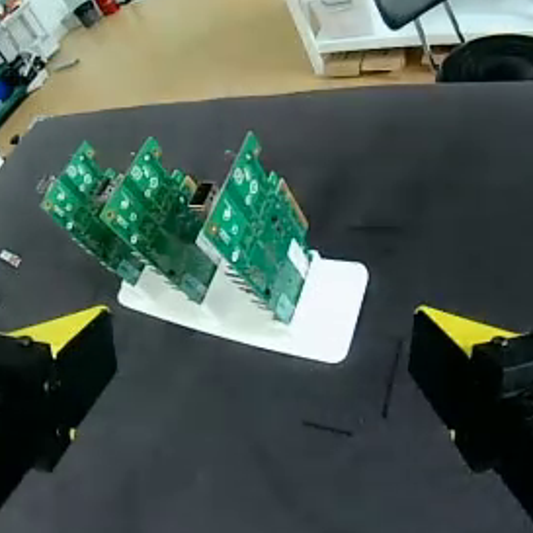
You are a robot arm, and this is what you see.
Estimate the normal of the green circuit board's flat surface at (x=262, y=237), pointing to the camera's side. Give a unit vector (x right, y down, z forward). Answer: x=0.86, y=0.13, z=-0.49
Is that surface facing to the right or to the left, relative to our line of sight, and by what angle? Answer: right by 59°
